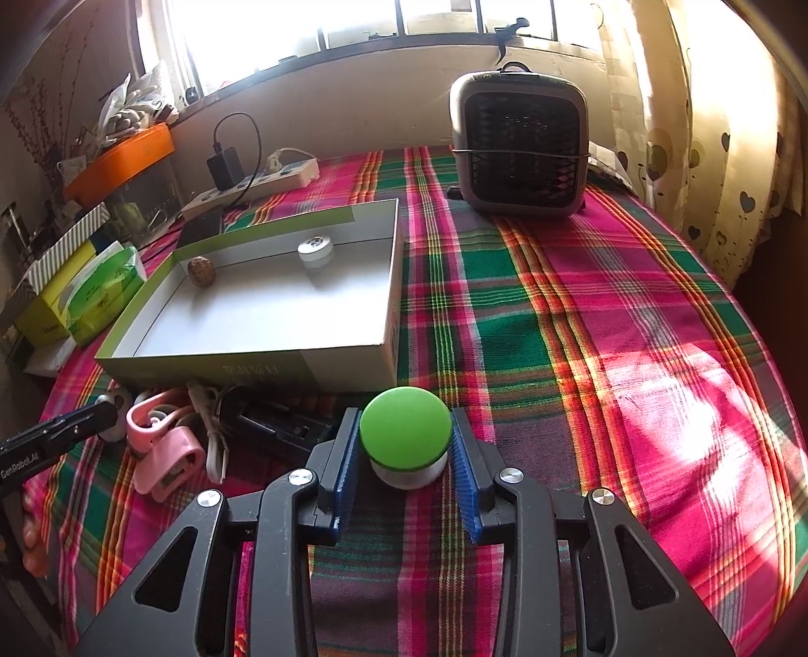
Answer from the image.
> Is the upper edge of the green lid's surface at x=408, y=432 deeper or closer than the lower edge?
Deeper
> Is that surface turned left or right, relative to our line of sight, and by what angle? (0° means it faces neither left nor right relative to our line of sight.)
5 deg left
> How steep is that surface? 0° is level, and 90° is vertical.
3 deg
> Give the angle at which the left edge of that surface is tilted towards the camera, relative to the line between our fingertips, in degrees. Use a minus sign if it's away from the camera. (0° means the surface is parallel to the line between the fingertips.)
-6
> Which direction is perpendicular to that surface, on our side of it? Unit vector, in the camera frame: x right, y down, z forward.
(-0.10, -0.65, -0.76)
